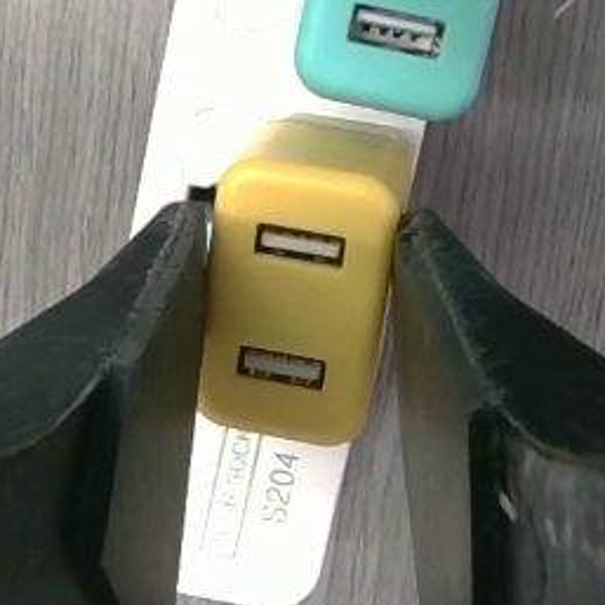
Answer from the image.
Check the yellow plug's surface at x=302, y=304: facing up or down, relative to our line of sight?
Down.
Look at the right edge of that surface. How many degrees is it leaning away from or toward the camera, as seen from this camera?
5 degrees toward.
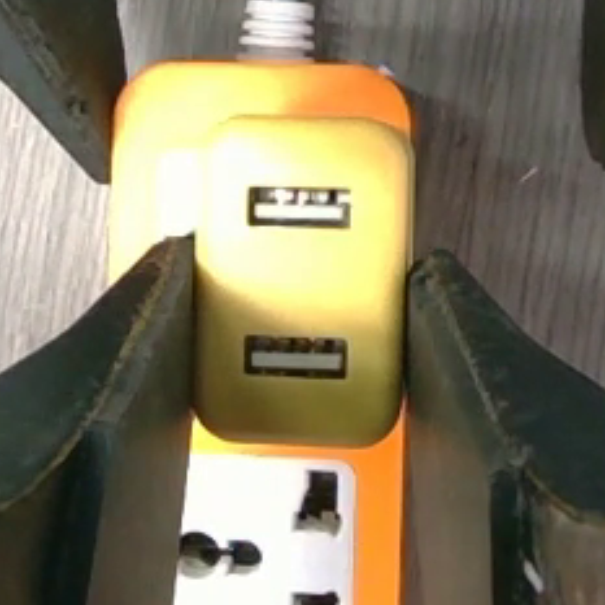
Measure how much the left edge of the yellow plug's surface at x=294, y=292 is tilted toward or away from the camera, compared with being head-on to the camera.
4 degrees away.
